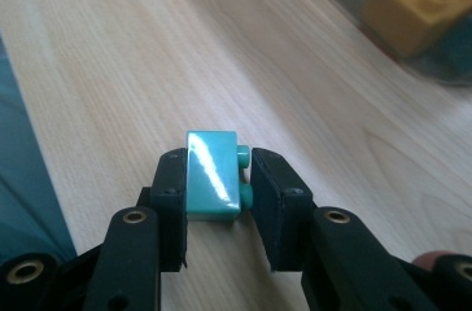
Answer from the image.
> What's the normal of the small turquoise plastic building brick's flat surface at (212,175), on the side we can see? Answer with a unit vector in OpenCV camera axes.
[0.12, -0.44, -0.89]
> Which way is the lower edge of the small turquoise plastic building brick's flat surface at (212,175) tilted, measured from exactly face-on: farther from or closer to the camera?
Closer.
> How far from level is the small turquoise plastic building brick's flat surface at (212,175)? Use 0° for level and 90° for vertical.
6 degrees.
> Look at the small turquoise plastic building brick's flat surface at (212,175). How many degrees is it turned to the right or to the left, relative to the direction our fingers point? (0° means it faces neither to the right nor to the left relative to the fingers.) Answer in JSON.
{"direction": "left", "degrees": 1}
